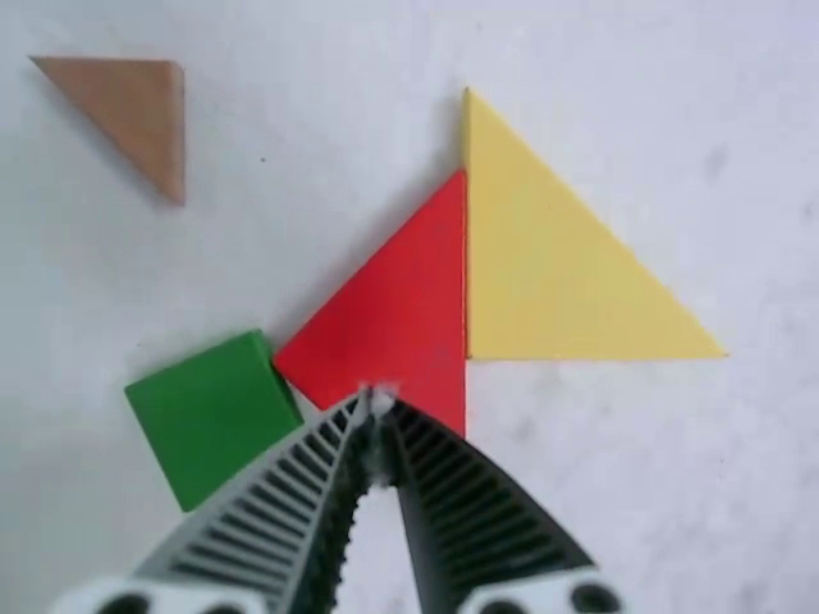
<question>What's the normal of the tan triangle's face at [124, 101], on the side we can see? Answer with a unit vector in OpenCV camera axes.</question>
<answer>x=0.06, y=0.16, z=-0.98</answer>
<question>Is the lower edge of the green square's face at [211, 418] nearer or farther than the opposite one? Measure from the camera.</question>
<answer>farther</answer>
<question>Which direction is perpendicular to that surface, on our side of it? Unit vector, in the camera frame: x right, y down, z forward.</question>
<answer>x=0.00, y=0.10, z=-1.00</answer>
